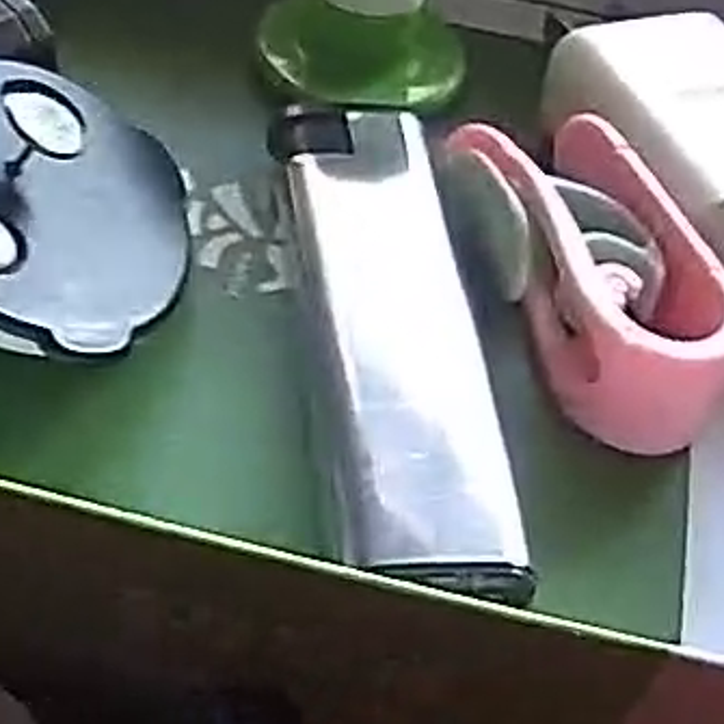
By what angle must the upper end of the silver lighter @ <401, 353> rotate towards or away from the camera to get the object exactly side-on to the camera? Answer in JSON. {"turn": "towards", "degrees": 42}
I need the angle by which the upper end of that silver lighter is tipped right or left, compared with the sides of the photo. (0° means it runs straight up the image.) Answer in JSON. {"direction": "left", "degrees": 11}
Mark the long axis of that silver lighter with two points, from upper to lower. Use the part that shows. <344, 92> and <446, 616>
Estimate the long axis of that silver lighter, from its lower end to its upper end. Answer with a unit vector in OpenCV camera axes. x=-0.13, y=-0.76, z=0.64
